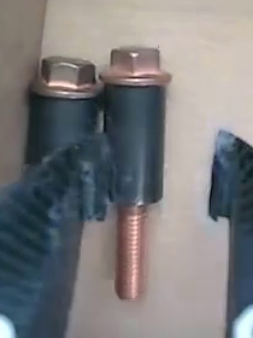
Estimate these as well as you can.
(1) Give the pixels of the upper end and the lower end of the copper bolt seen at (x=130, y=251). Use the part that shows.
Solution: (x=130, y=205) and (x=130, y=300)
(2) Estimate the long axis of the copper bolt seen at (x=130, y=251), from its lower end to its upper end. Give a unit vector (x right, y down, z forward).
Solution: x=0.00, y=-0.94, z=-0.35
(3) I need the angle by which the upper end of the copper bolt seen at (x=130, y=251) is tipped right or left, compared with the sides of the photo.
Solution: 0 deg.
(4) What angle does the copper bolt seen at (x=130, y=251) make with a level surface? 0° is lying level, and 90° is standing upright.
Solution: 4 deg.
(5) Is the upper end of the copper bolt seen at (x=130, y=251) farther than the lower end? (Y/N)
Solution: N
